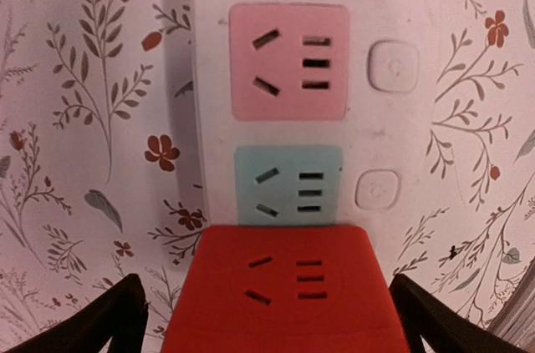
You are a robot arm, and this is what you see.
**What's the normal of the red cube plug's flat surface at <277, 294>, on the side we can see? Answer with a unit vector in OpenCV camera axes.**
x=0.01, y=-0.88, z=-0.48

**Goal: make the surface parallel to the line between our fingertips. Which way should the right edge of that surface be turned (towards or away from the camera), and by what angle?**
0 deg

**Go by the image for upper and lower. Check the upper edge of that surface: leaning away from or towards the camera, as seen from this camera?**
away

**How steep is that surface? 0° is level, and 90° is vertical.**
88 deg

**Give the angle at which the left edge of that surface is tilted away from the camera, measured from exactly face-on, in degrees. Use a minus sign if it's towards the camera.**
-2

